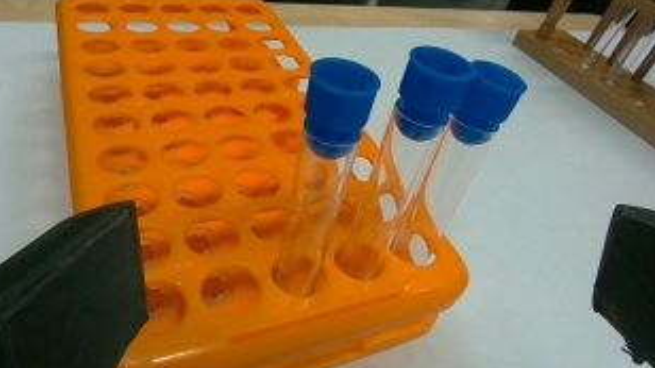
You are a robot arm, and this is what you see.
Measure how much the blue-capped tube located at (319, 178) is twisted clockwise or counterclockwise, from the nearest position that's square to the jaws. 12° clockwise
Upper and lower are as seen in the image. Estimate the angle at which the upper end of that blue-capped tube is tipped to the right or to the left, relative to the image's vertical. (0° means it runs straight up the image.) 14° to the right
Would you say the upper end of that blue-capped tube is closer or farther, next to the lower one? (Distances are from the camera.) Closer
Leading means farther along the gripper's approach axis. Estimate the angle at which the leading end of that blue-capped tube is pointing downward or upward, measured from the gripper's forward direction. 63° downward
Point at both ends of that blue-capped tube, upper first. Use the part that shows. (349, 61) and (290, 293)
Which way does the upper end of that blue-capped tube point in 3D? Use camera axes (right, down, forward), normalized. x=0.20, y=-0.72, z=-0.66
